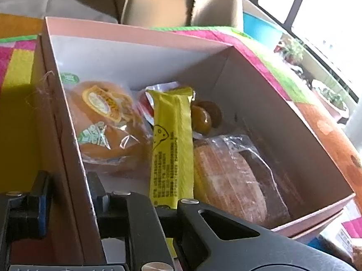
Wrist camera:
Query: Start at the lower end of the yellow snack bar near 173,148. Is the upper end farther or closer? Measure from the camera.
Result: farther
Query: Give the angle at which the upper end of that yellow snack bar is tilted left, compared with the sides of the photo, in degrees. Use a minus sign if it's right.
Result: 0
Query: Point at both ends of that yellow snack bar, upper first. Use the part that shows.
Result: 171,87 and 172,208
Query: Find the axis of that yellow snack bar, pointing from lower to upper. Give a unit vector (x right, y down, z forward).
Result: (-0.03, -0.87, 0.50)
